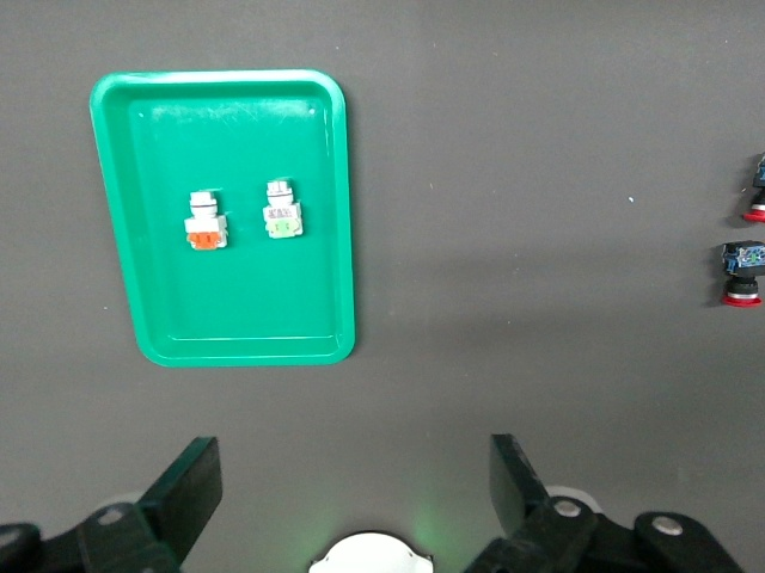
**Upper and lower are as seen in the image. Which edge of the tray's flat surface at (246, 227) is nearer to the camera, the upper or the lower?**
The upper edge

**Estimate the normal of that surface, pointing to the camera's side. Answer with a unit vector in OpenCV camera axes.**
[0.01, 0.30, -0.95]

